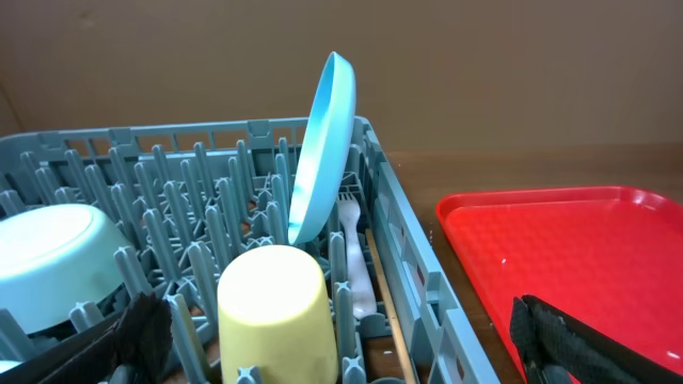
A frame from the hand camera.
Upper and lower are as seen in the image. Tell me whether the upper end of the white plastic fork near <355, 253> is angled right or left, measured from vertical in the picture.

left

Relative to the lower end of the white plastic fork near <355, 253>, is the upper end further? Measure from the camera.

yes

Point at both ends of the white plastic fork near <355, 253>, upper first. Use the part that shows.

<345, 192> and <366, 318>

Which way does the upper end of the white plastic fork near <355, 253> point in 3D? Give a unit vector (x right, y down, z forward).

(-0.10, -0.65, 0.76)

